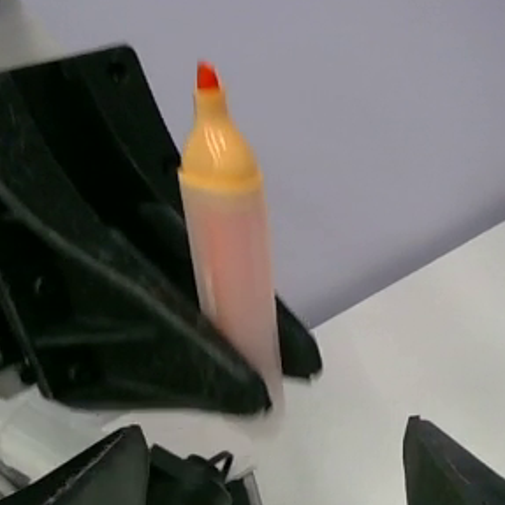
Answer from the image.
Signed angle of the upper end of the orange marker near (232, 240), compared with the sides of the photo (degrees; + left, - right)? 11
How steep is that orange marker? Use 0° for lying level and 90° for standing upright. 68°
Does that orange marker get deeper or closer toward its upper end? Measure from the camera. closer
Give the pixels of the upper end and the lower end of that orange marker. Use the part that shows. (199, 63) and (264, 406)
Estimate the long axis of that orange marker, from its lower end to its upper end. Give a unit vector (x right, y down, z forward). [-0.16, -0.93, -0.33]
